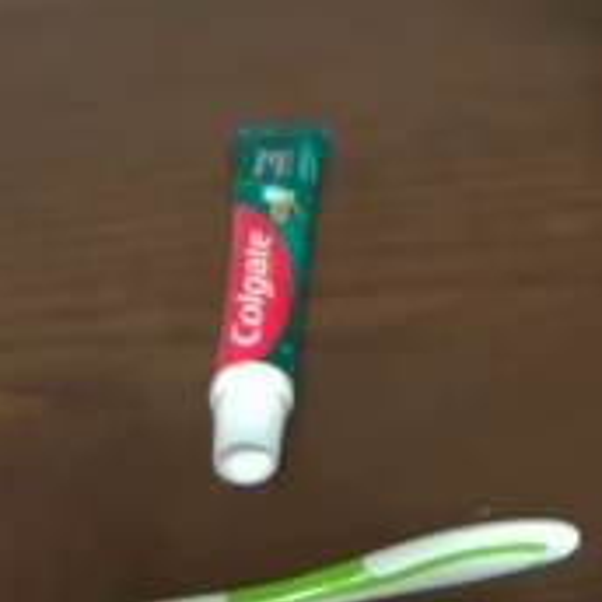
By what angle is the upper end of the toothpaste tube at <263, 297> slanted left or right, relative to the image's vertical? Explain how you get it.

Ends: upper <282, 123>; lower <244, 484>
Result: 6 deg right.

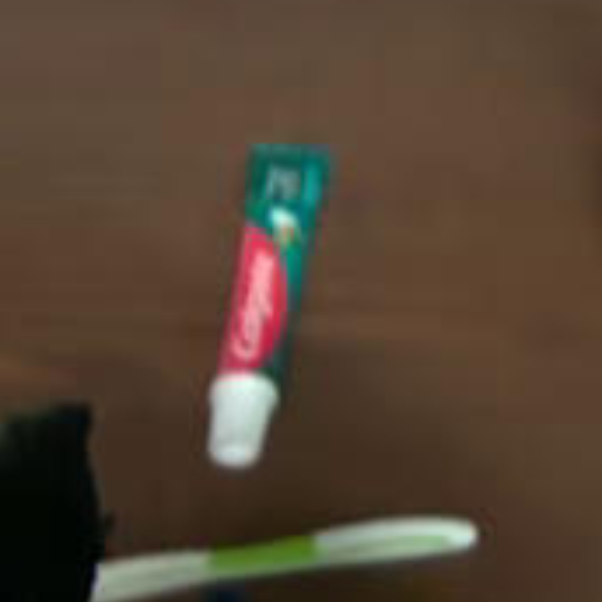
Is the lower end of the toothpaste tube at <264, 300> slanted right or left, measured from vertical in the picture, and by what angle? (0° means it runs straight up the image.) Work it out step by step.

Ends: lower <232, 467>; upper <294, 144>
Result: 11 deg left.

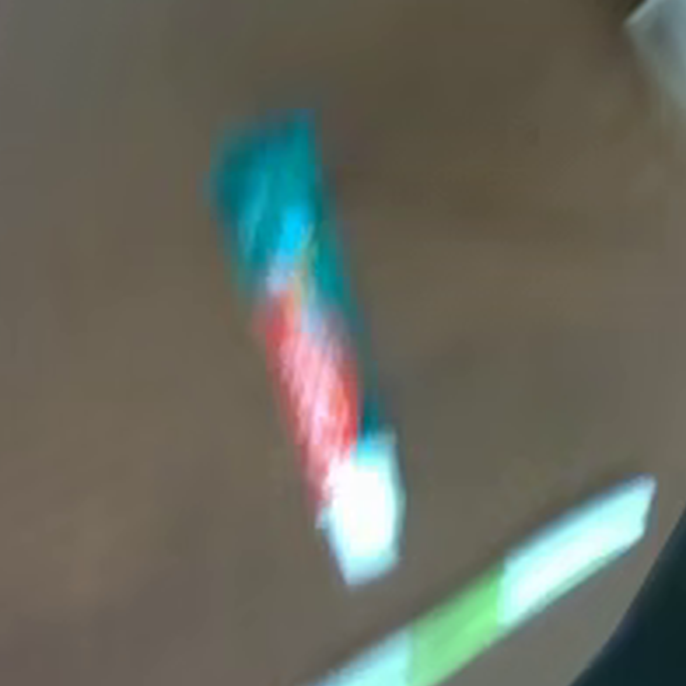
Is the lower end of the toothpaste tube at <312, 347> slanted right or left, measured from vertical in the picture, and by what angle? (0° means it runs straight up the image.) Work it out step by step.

Ends: lower <379, 574>; upper <248, 126>
Result: 16 deg right.

